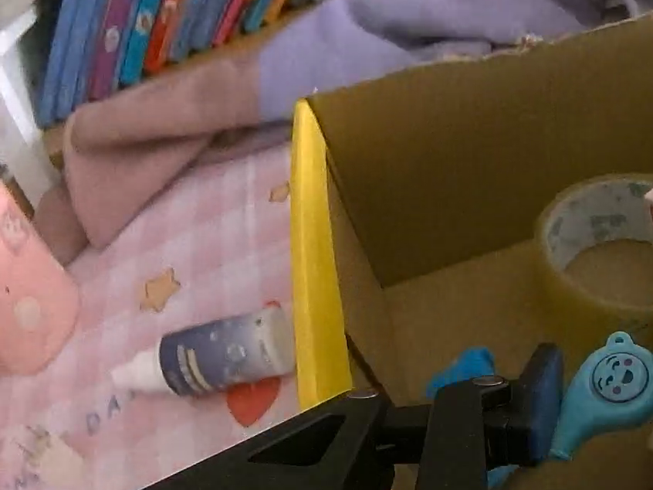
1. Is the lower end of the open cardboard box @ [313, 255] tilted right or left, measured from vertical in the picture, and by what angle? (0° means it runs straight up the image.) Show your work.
Ends: lower [331, 407]; upper [308, 102]
Result: right by 4°
